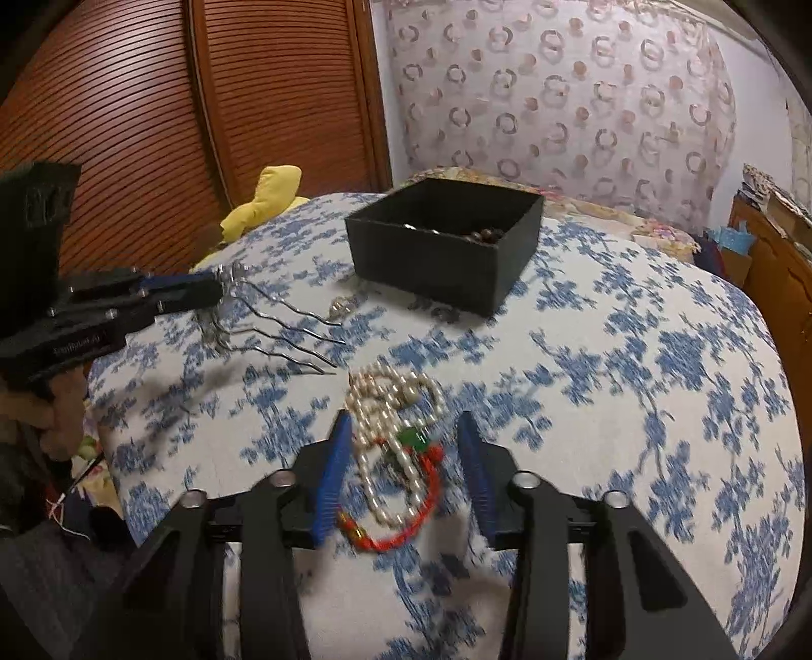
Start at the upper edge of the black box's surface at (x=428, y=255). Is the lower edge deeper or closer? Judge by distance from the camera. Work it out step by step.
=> Normal (right, down, forward): x=-0.56, y=0.61, z=-0.55
Result: Deeper
